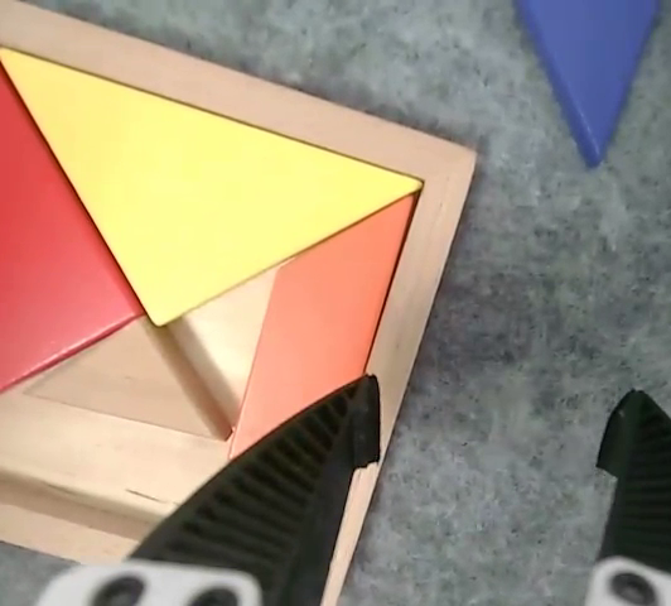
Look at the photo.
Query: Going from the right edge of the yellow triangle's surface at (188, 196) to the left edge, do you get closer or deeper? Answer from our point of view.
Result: Deeper
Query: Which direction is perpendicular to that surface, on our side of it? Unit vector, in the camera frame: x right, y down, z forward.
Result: [-0.11, 0.14, -0.98]
